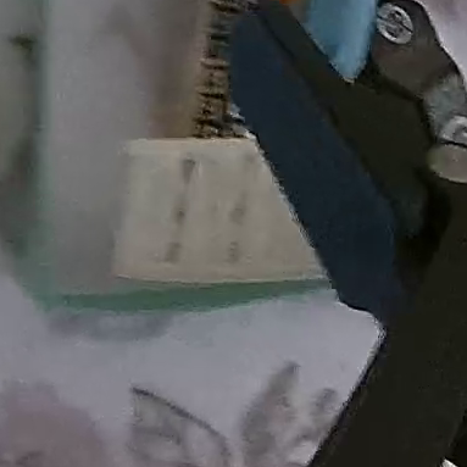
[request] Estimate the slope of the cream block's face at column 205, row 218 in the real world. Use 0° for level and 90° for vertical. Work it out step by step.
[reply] Normal (right, down, forward): [0.12, 0.16, -0.98]
Up: [0.48, 0.14, -0.87]
Result: 22°
